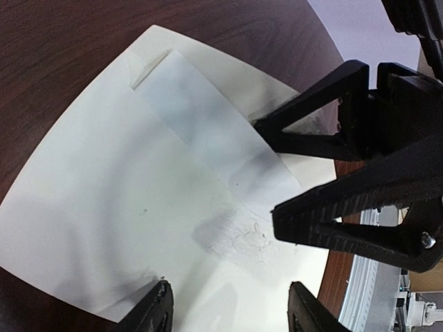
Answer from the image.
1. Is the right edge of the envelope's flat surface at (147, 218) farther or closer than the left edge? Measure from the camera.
farther
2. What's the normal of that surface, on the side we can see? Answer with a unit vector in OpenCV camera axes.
(0.64, -0.19, -0.74)
